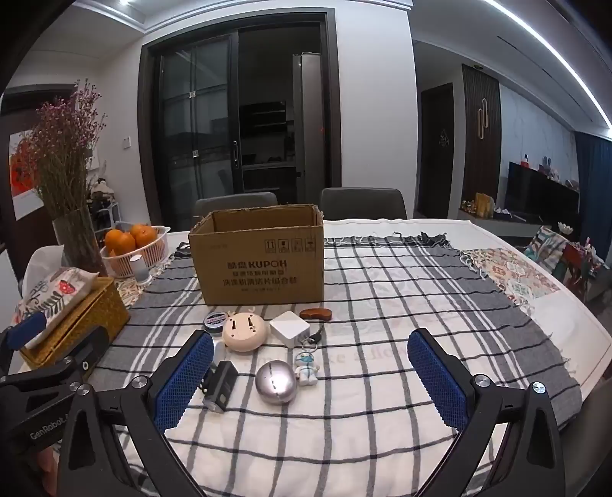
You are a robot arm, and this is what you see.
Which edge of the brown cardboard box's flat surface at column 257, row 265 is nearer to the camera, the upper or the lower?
upper
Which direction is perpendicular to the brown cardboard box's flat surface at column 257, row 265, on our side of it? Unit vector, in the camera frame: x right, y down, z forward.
[0.03, 0.44, -0.90]
